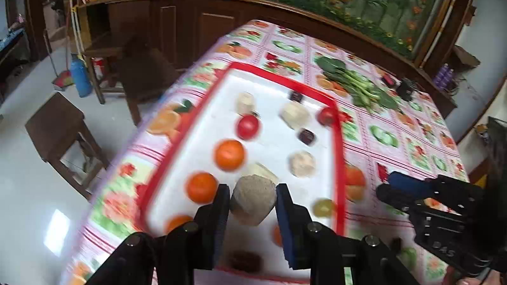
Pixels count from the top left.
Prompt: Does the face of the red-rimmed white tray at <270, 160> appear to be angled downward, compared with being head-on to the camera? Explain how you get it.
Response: Normal (right, down, forward): x=0.22, y=-0.60, z=-0.77
Result: No.

